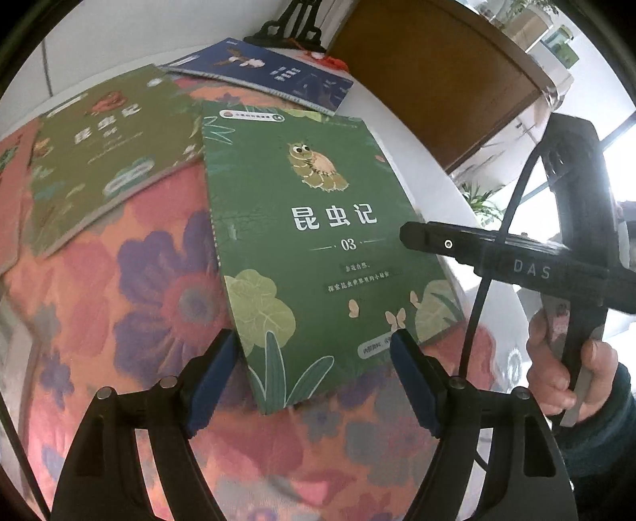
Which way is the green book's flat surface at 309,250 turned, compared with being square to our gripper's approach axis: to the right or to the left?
right

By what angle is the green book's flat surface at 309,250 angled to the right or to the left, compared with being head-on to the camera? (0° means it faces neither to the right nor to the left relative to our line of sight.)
right by 24°

